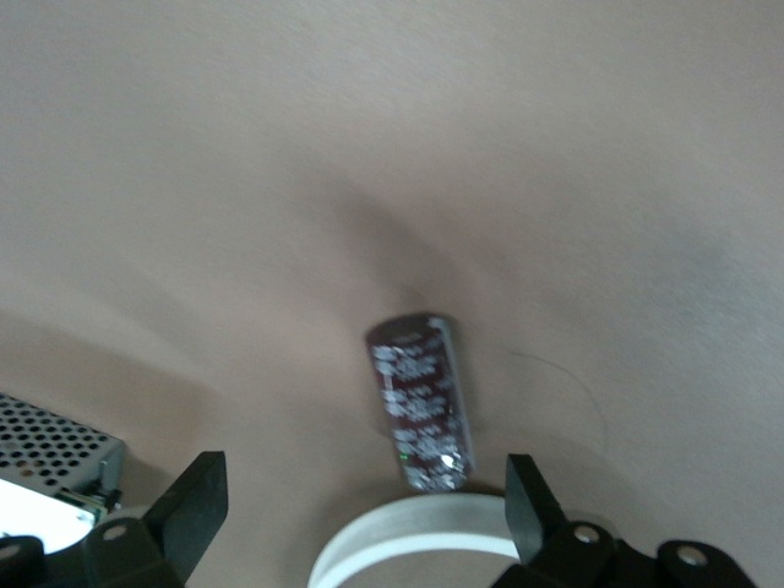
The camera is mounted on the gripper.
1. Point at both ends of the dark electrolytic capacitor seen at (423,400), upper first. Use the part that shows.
(406,315) and (441,492)
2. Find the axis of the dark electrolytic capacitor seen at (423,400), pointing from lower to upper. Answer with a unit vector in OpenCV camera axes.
x=-0.19, y=-0.94, z=-0.26
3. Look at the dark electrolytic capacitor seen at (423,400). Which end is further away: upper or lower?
The lower end.
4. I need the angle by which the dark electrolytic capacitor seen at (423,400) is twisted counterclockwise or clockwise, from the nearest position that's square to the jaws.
Counterclockwise by 10°.
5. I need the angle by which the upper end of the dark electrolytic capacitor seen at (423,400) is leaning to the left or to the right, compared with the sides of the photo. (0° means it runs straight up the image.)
To the left by 11°.
